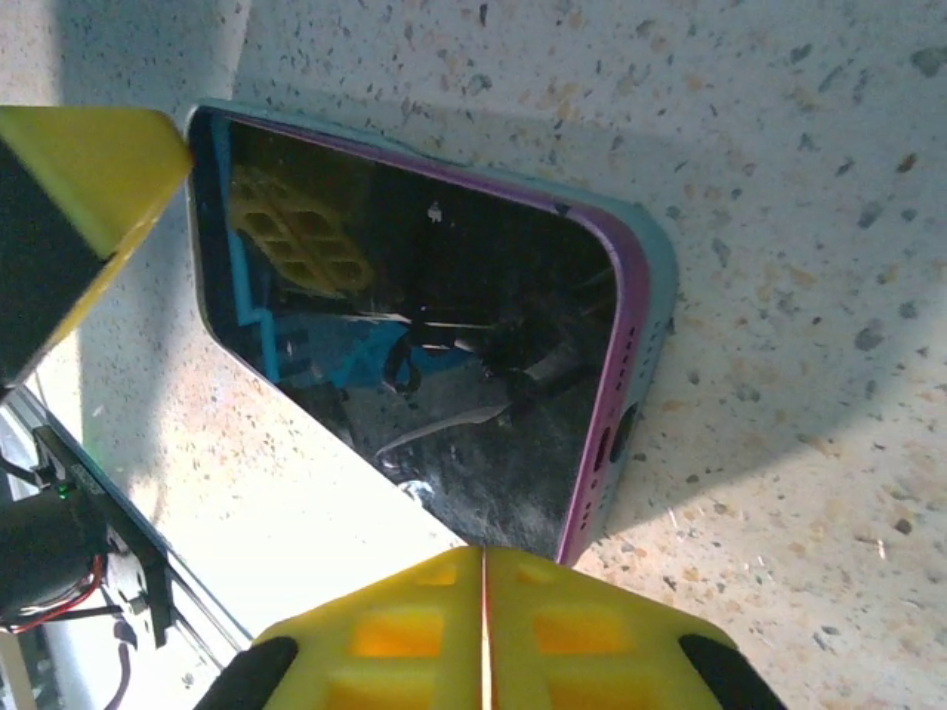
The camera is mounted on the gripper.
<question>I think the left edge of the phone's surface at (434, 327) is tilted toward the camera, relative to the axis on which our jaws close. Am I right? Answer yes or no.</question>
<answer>No.</answer>
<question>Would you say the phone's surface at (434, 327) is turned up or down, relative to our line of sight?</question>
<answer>Down.</answer>
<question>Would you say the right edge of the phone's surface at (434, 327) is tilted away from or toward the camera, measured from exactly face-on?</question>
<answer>Toward.</answer>
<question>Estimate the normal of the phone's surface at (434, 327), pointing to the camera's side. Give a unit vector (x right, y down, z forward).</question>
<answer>(-0.67, 0.21, -0.71)</answer>
